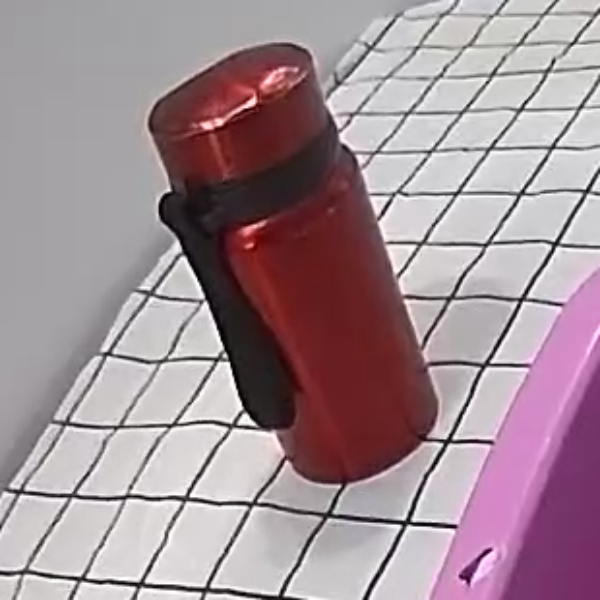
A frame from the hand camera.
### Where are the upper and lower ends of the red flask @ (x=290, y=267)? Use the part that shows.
(x=212, y=63) and (x=377, y=472)

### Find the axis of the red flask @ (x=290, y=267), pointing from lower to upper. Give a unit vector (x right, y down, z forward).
(-0.36, -0.81, -0.47)

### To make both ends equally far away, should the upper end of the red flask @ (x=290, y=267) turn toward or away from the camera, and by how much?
Turn it 28° away from the camera.

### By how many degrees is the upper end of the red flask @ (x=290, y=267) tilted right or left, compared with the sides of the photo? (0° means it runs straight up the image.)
22° left.

